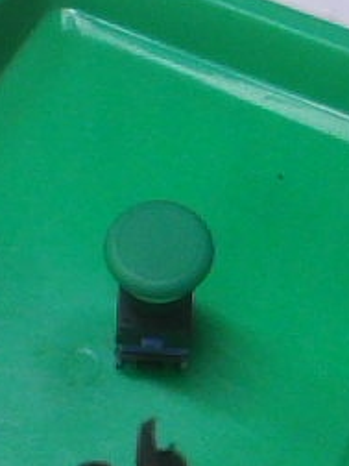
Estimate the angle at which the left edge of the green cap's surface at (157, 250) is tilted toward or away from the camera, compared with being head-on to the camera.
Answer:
Toward by 2 degrees
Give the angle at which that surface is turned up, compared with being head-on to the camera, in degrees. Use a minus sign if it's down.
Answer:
30
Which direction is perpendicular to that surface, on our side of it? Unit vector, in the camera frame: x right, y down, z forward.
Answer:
x=0.04, y=-0.51, z=-0.86
